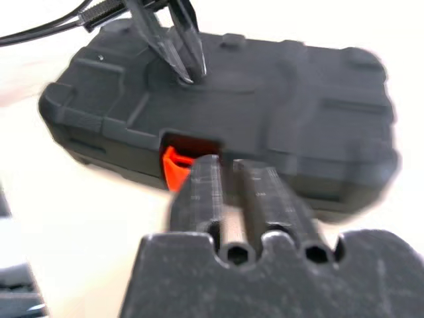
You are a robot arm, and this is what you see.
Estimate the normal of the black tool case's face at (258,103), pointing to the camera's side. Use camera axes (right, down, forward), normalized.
(-0.03, -0.56, -0.83)
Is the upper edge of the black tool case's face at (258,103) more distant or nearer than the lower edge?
more distant
